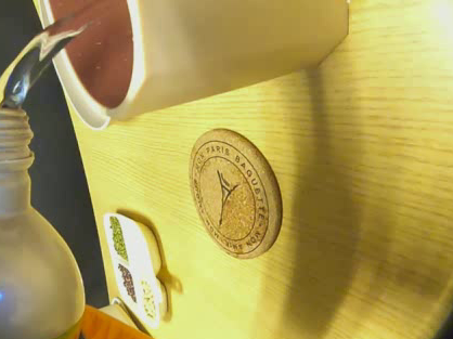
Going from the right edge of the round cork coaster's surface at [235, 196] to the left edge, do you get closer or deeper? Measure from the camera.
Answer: Deeper.
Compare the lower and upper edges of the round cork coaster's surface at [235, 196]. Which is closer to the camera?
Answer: Upper.
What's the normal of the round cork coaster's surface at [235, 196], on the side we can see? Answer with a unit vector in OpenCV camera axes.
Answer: [-0.73, 0.32, -0.61]
